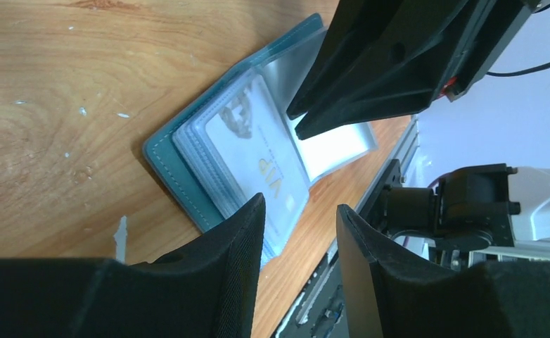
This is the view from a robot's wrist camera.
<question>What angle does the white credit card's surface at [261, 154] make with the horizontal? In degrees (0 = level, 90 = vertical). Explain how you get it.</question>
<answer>Normal (right, down, forward): x=0.81, y=-0.01, z=-0.58
Up: x=0.81, y=0.00, z=-0.59
Result: 1 degree</answer>
